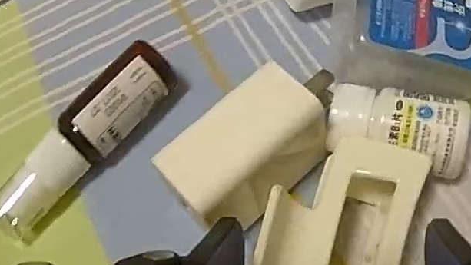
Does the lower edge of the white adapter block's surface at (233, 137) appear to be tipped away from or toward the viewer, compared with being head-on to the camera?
Toward.
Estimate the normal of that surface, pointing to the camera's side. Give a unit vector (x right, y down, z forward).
x=-0.12, y=-0.43, z=-0.89
